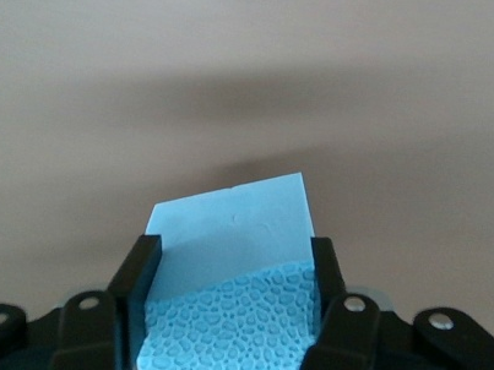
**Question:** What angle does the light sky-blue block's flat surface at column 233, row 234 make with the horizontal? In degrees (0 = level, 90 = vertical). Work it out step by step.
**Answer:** Normal (right, down, forward): [-0.09, -0.80, -0.60]
Up: [0.08, 0.34, -0.94]
Result: 74°

